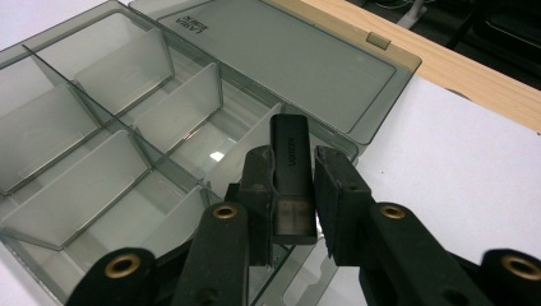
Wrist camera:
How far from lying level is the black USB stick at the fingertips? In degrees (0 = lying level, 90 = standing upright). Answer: 2 degrees.
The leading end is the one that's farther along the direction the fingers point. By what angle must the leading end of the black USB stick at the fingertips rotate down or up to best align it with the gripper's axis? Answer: Turn it 41 degrees down.
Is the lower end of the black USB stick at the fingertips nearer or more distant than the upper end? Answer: Nearer.
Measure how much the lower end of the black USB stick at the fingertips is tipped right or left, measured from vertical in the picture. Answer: 5 degrees right.
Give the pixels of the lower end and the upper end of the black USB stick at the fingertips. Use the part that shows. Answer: (297, 244) and (286, 114)
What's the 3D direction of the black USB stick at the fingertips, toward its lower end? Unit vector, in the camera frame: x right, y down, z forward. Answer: x=0.04, y=0.85, z=-0.52
